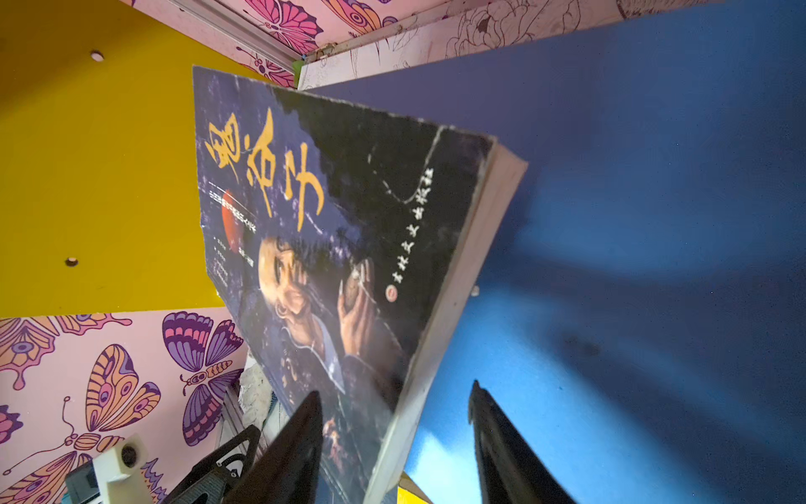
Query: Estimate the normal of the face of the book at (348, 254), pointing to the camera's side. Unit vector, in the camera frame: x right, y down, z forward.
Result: [-0.67, 0.15, -0.72]
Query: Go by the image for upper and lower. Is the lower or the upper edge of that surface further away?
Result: Lower
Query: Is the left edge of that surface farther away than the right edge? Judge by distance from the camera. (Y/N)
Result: Y
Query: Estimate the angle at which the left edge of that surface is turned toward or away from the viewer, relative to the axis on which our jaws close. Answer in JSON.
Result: {"direction": "away", "degrees": 44}
